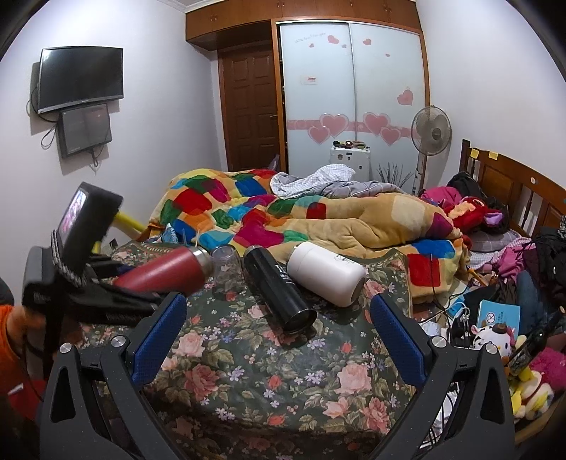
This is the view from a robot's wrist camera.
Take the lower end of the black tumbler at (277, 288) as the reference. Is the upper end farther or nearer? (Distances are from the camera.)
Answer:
farther
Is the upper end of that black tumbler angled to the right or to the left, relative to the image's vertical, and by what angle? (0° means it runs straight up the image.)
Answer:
left by 33 degrees
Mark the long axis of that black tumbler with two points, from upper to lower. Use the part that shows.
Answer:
(250, 246) and (305, 329)
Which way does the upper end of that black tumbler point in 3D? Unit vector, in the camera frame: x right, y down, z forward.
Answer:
(-0.44, -0.46, 0.77)
